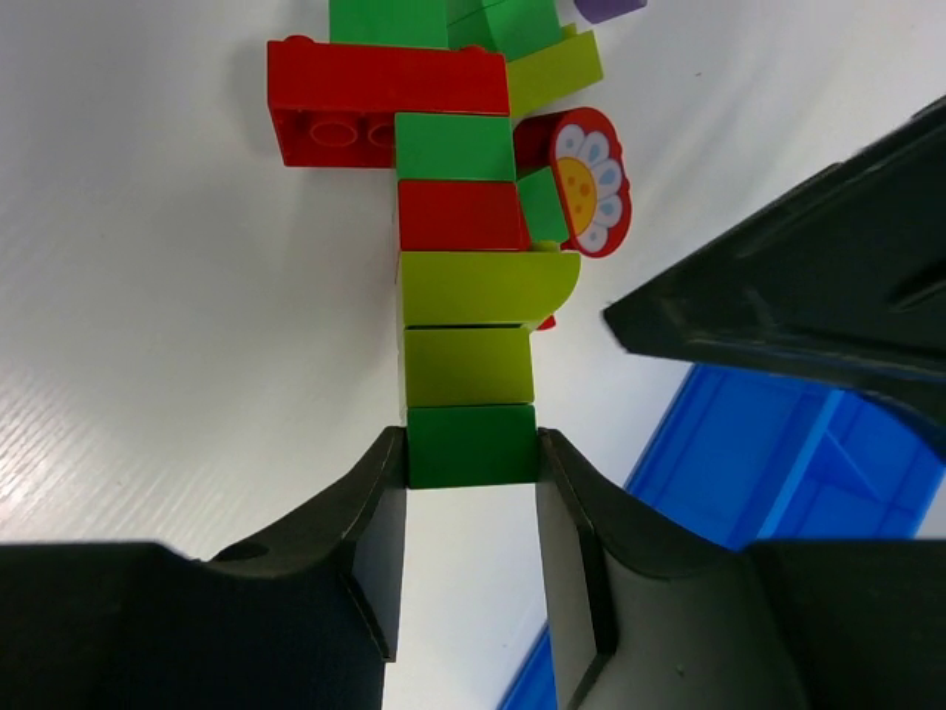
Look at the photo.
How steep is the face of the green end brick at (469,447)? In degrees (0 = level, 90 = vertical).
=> 29 degrees
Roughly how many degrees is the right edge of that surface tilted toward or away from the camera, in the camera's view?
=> Away by 10 degrees
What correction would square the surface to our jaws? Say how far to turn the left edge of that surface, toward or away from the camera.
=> Turn it away from the camera by 11 degrees
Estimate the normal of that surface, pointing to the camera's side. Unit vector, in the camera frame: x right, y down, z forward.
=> x=0.18, y=-0.12, z=-0.98
